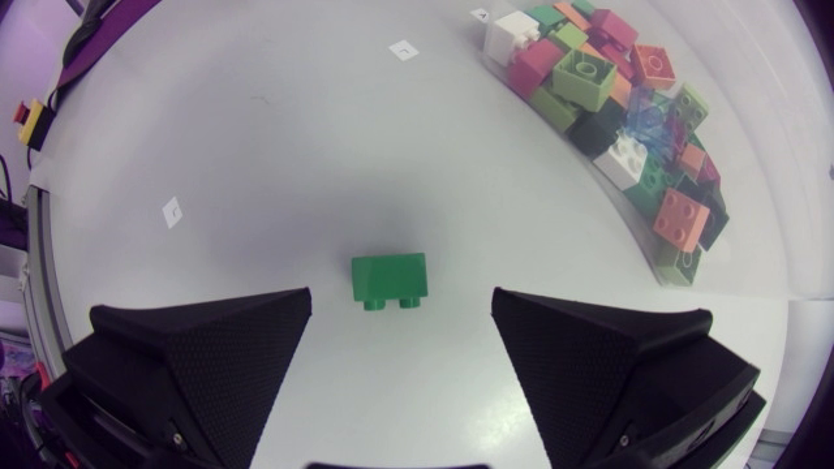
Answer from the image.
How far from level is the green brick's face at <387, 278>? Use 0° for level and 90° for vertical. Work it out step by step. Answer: Normal (right, down, forward): (0.09, -0.12, -0.99)
Up: (0.07, -0.16, -0.98)
Result: 3°
